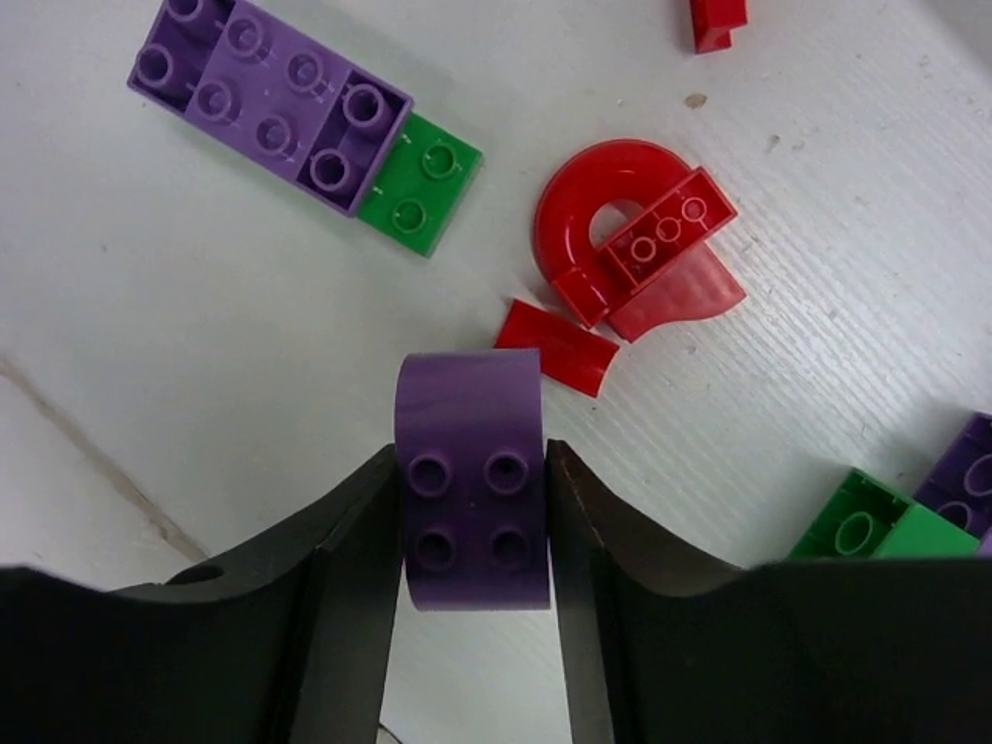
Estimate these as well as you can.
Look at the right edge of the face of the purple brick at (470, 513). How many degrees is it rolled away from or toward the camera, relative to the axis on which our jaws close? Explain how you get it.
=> Normal (right, down, forward): [-0.06, 0.02, -1.00]
Line between the fingertips: [1.00, -0.01, -0.01]
Result: 3° toward
